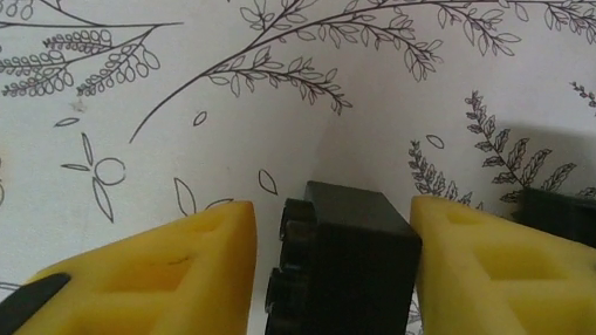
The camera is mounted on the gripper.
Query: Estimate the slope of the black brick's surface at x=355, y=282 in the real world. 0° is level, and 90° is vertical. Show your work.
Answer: Normal (right, down, forward): (0.02, 0.22, -0.98)
Up: (0.06, 0.20, -0.98)
Result: 2 degrees.
